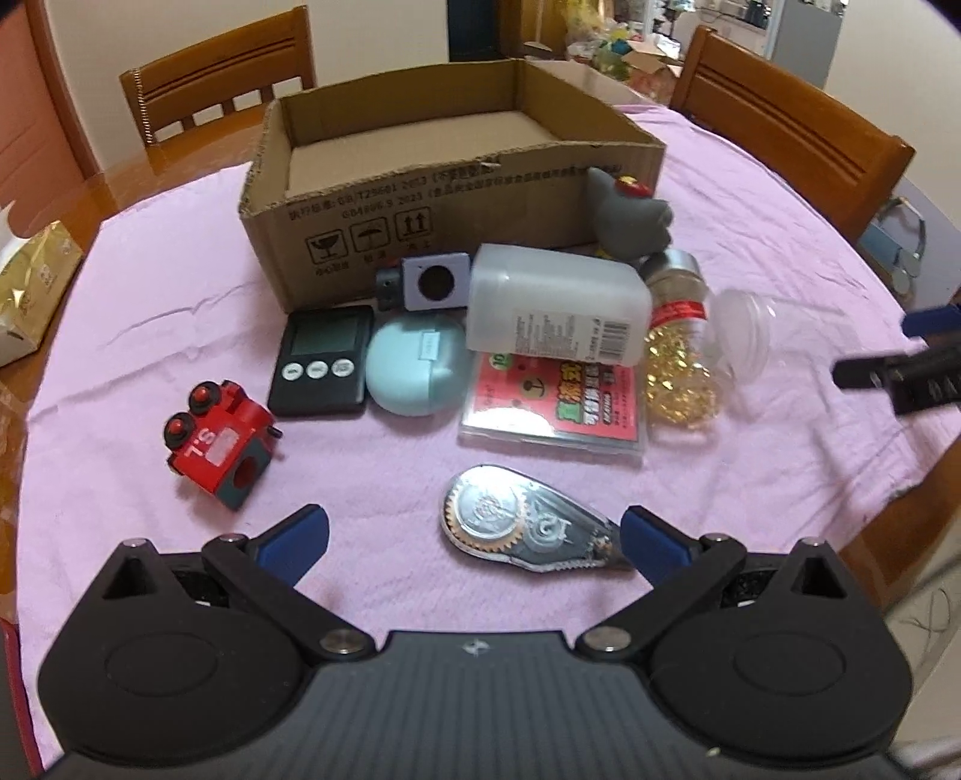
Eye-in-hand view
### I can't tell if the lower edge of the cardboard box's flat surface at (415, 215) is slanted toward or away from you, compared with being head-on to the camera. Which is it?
Away.

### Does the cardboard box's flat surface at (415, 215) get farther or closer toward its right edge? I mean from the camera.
Farther.

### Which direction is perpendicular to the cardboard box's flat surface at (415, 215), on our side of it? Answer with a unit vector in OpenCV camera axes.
x=0.32, y=0.78, z=-0.54

